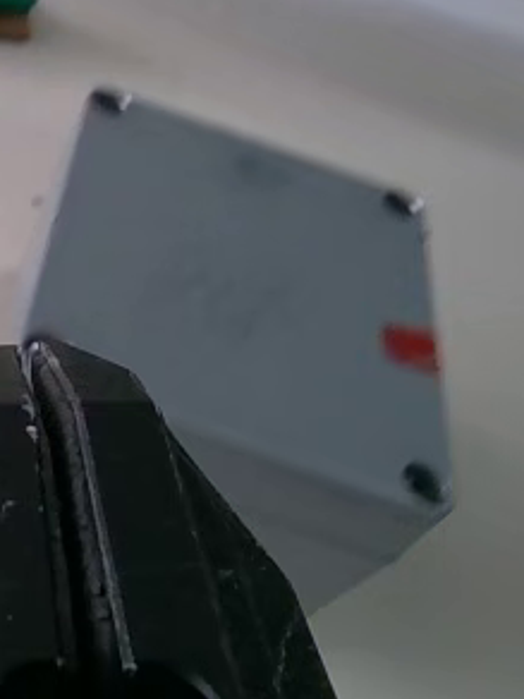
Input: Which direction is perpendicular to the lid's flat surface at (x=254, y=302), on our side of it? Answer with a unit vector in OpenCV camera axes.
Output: x=0.44, y=-0.58, z=-0.68
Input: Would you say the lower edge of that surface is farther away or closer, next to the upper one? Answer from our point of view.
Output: closer
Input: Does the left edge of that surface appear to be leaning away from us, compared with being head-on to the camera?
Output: no
